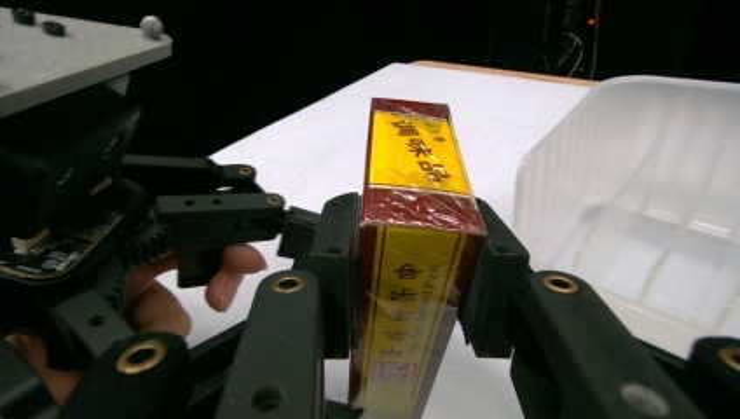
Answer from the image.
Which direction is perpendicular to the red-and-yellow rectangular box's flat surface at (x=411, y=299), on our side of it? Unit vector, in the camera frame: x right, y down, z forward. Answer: (0.07, 0.55, -0.83)
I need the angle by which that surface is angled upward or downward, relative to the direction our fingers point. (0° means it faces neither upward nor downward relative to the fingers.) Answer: 16 degrees down
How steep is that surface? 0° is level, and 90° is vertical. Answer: 87 degrees
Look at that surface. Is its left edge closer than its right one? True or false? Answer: true
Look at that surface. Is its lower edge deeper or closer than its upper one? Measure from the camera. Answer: deeper
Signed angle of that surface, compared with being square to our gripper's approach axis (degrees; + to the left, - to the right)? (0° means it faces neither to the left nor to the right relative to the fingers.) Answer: -4
